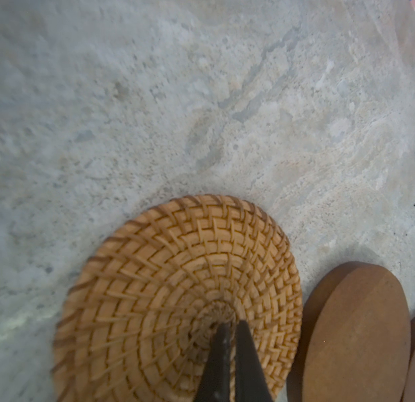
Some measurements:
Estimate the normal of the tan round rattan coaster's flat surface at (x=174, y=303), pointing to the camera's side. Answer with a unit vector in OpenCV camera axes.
(0.36, 0.00, -0.93)
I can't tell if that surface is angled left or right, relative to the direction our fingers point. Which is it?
Right.
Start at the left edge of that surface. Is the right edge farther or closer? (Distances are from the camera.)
Farther.
